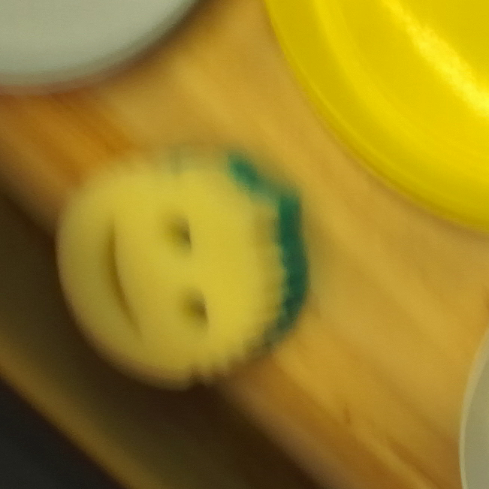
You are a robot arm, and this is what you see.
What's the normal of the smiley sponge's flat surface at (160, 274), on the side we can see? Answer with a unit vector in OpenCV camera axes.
[-0.53, 0.18, -0.83]

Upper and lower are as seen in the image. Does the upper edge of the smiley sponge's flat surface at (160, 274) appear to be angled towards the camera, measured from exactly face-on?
yes

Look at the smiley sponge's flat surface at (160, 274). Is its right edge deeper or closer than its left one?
closer

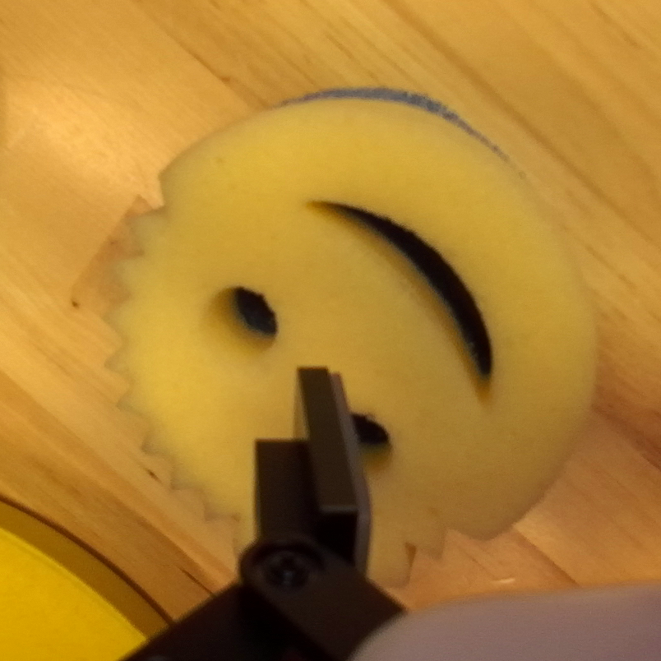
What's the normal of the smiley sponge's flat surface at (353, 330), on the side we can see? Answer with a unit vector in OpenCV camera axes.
[-0.24, 0.34, -0.91]

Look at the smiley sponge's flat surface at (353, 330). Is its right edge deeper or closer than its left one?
closer

